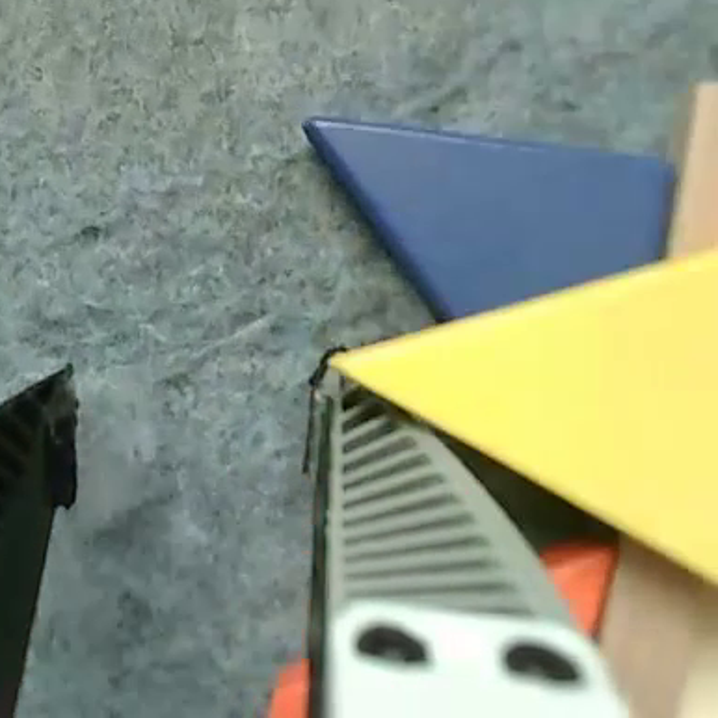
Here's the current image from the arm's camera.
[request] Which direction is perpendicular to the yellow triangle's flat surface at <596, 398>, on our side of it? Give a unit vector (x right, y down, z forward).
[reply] x=0.08, y=-0.01, z=-1.00
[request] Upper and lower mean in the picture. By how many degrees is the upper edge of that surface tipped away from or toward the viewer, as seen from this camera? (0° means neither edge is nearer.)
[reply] toward by 2°
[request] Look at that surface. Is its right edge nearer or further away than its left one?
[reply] further away
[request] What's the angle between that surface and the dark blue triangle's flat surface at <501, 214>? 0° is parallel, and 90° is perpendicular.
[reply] 4°
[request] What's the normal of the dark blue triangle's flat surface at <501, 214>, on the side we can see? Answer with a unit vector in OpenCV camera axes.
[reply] x=0.01, y=0.03, z=-1.00
